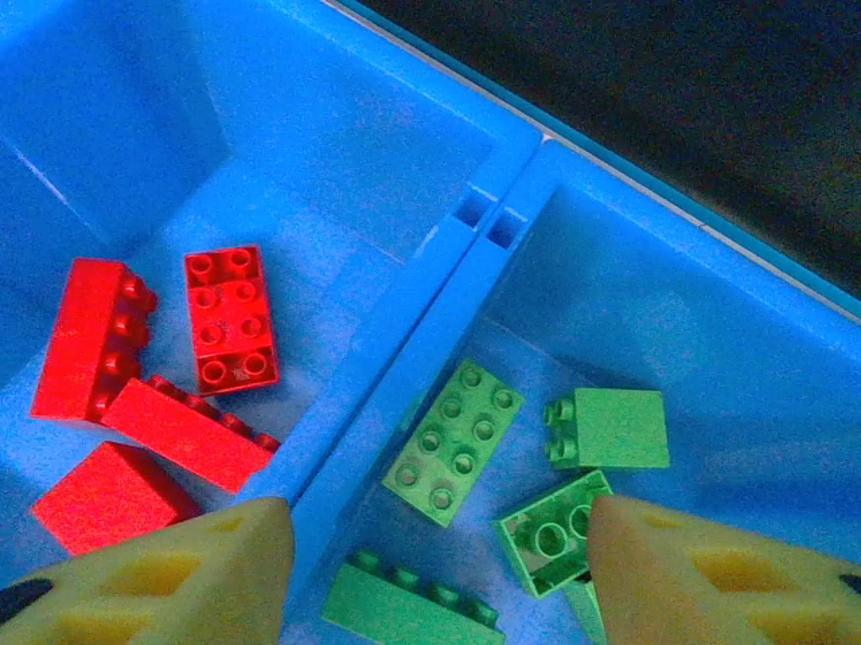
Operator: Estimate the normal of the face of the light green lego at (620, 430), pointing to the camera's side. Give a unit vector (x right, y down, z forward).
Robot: x=0.08, y=-0.31, z=-0.95
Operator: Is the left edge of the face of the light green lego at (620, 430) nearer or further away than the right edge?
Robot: nearer
